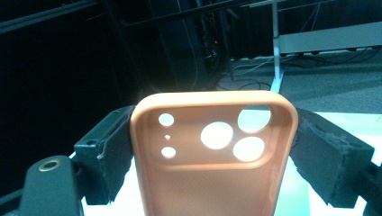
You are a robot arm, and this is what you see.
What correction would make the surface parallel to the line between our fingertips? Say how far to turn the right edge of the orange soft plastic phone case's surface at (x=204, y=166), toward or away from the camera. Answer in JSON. {"turn": "away", "degrees": 1}
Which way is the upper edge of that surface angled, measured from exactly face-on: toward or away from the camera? toward
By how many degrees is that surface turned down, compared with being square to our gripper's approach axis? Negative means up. 0
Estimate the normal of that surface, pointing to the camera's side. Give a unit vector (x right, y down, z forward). (-0.01, 0.30, -0.95)
